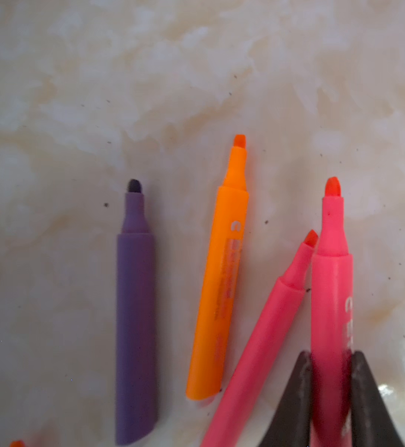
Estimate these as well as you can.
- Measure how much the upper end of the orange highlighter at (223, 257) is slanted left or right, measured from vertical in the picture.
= 9 degrees right
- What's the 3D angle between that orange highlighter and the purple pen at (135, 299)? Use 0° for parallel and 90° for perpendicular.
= 10 degrees
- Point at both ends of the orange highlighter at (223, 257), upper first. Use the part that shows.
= (242, 134) and (202, 400)
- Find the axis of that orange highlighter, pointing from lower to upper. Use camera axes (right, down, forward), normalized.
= x=0.15, y=-0.99, z=-0.01
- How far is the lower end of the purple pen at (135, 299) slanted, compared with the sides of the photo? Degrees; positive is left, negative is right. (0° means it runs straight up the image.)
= 0
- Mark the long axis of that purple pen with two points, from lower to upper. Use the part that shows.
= (135, 441) and (135, 179)
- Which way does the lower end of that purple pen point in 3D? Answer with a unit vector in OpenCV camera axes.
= x=0.01, y=1.00, z=-0.07
